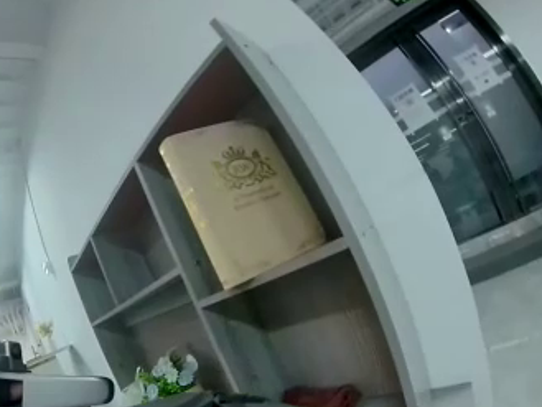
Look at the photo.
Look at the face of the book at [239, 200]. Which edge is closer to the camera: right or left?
left

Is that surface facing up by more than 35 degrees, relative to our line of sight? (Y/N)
N

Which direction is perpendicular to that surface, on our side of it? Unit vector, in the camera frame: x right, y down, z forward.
(0.38, -0.42, -0.83)

